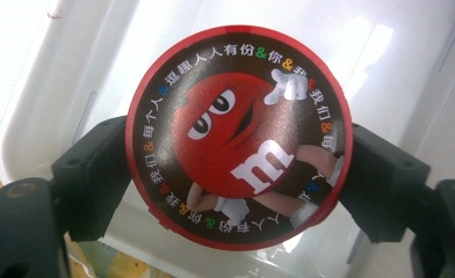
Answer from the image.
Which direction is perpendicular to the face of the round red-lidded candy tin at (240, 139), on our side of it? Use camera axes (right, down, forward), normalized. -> x=0.00, y=0.04, z=-1.00
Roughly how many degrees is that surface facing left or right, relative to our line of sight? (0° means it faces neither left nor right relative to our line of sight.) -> Right by 3 degrees
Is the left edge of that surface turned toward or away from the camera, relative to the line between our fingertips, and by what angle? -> Away from the camera by 4 degrees
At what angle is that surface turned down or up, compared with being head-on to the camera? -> Down by 3 degrees
